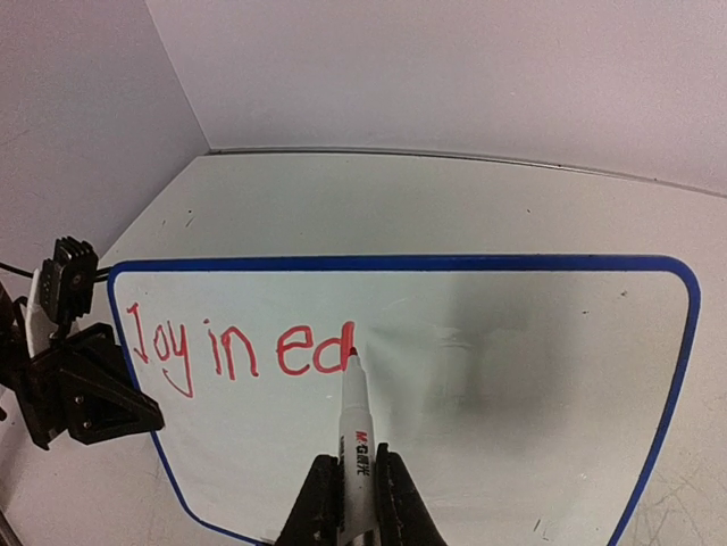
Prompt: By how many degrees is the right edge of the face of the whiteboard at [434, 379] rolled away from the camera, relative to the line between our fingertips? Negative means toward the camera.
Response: -16

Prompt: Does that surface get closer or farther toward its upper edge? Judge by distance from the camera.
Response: Closer

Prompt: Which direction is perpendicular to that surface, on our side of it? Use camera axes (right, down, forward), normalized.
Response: x=-0.26, y=0.27, z=-0.93

